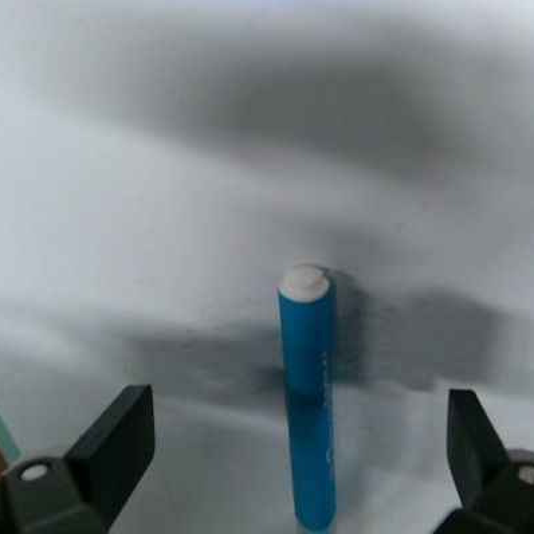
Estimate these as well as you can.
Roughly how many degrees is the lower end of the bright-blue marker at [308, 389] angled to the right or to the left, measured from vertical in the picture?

1 degree right

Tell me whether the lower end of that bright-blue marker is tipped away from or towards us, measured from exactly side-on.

Away

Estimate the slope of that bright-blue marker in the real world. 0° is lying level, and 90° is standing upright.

1 degree

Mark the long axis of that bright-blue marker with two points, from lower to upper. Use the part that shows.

[312, 531] and [306, 266]

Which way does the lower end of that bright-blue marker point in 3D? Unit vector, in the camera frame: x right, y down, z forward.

x=0.05, y=0.89, z=0.44

